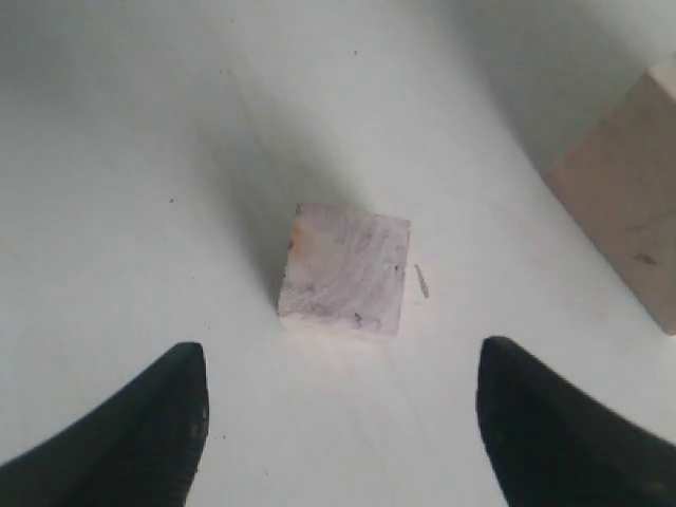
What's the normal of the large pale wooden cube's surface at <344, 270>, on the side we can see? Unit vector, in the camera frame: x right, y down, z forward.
x=0.00, y=-0.26, z=-0.97
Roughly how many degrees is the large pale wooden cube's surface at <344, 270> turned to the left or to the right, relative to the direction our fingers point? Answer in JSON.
{"direction": "left", "degrees": 2}
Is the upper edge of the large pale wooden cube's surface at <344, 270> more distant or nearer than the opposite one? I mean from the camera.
more distant
